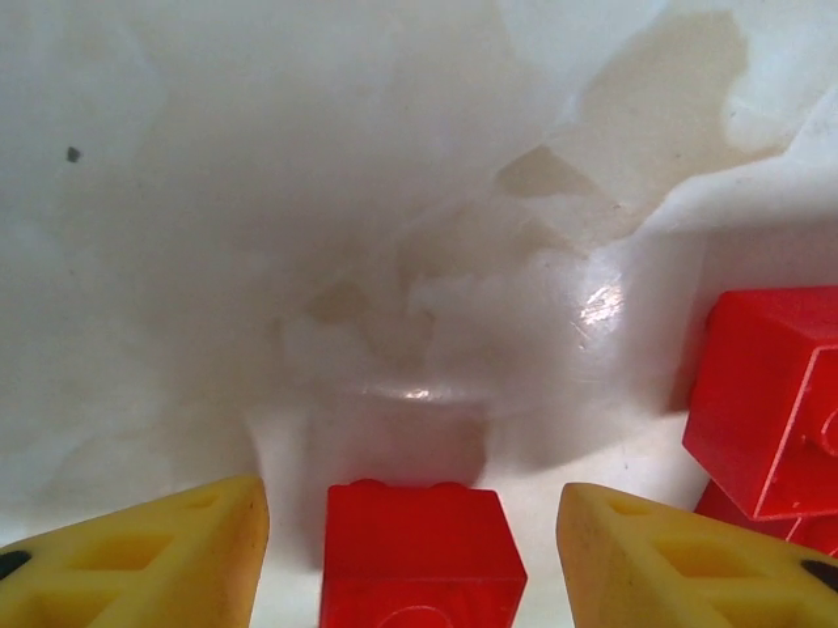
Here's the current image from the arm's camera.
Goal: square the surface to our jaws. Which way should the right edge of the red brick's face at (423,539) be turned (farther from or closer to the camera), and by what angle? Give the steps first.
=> Normal (right, down, forward): x=0.08, y=-0.92, z=-0.39
Line between the fingertips: x=1.00, y=0.01, z=0.01
Result: Turn it 4 degrees closer to the camera
